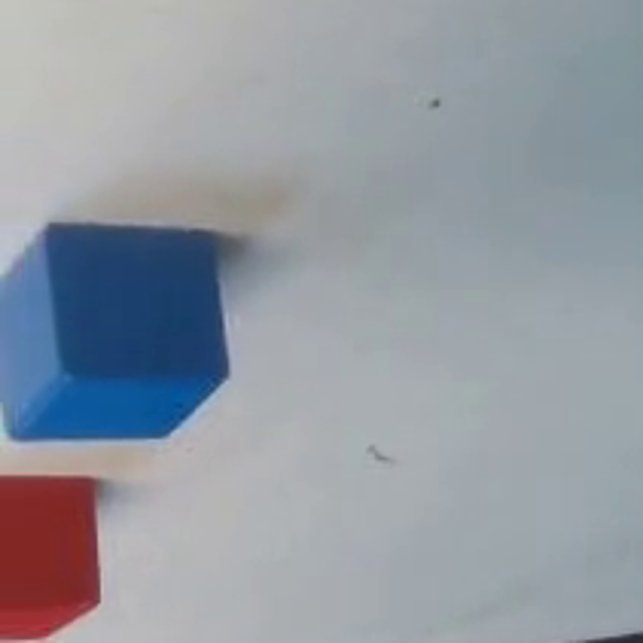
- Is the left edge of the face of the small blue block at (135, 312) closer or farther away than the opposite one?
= Closer.
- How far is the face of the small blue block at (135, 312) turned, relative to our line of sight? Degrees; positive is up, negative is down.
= 26
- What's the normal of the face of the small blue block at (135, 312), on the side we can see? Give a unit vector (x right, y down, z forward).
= [0.39, -0.41, -0.82]
